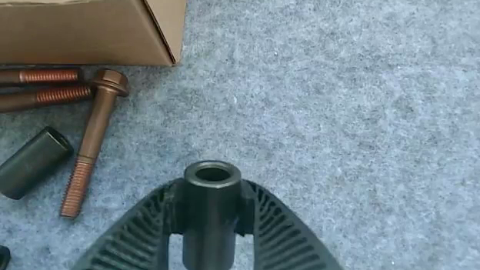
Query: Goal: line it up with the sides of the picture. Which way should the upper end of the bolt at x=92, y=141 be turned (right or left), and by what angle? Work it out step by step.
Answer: Ends: upper x=114, y=70; lower x=68, y=217
Result: turn it 17° left
